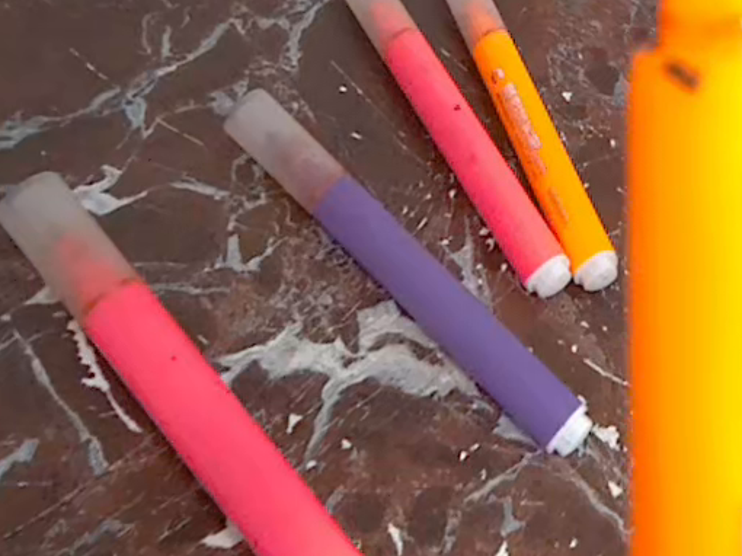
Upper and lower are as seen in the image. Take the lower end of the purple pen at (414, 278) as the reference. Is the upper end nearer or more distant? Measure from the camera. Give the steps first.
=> Ends: upper (238, 102); lower (579, 444)
Axis, lower to upper (right, down, forward): (-0.68, -0.68, 0.29)
Result: more distant
